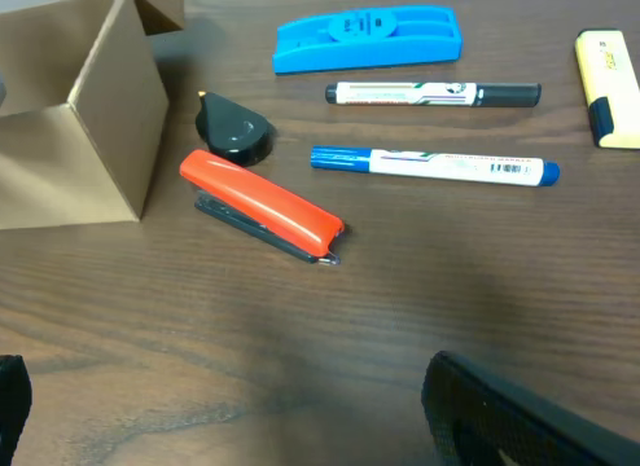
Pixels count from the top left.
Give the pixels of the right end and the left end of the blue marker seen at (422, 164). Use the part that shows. (559, 175) and (311, 156)
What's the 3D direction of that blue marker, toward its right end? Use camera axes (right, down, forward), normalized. x=0.98, y=0.14, z=-0.14
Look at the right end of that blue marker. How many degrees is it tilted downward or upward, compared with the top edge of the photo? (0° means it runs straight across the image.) 4° downward
